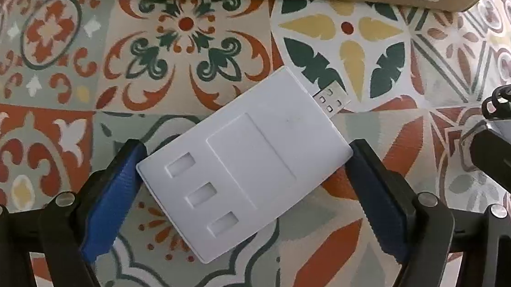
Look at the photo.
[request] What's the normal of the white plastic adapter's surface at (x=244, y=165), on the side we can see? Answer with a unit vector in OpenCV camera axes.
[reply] x=0.06, y=-0.09, z=-0.99
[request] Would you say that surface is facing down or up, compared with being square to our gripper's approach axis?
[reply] up
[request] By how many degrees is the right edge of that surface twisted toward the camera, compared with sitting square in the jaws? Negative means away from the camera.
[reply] -1
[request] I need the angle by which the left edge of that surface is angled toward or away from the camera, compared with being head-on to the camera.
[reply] 1° toward
